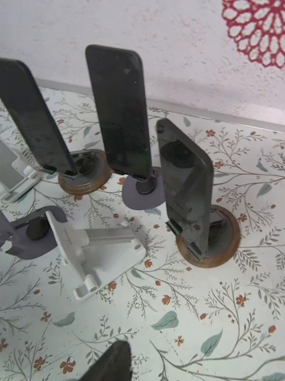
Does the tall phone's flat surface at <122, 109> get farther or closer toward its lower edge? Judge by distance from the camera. farther
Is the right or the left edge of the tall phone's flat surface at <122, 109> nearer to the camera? right
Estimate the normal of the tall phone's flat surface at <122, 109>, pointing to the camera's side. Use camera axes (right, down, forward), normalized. x=-0.55, y=0.51, z=-0.66
